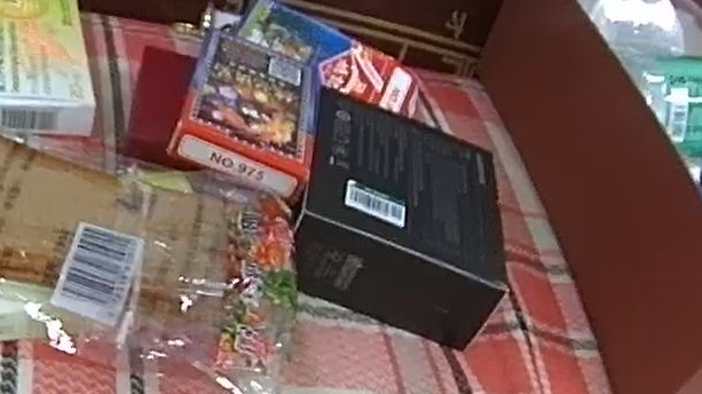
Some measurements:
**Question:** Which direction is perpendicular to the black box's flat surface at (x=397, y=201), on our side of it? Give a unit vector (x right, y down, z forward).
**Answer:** [0.37, -0.71, -0.60]

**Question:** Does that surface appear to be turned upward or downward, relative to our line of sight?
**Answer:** Up

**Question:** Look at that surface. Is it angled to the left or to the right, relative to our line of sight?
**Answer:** Right

